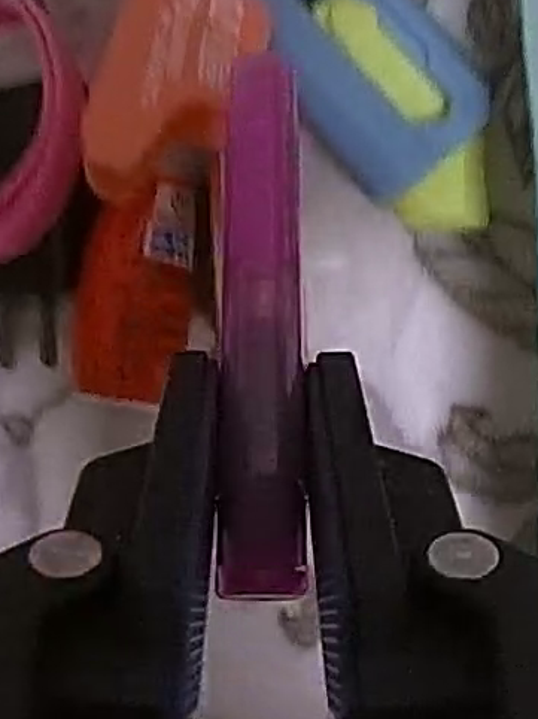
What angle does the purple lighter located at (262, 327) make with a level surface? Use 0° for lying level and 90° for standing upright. 17°.
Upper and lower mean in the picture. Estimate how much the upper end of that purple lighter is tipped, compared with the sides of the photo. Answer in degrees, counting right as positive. 0
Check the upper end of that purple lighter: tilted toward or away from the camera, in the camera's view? Away.
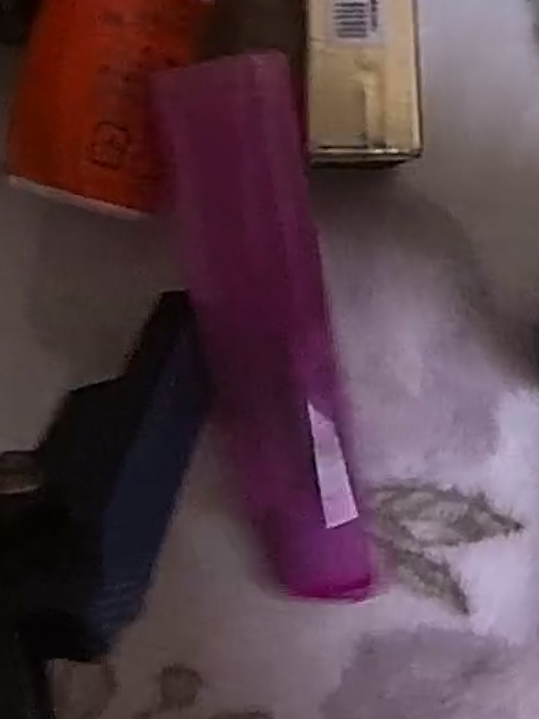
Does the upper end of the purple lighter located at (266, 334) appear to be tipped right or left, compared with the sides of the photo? Left.
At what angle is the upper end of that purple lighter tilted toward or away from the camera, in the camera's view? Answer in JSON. {"direction": "toward", "degrees": 19}
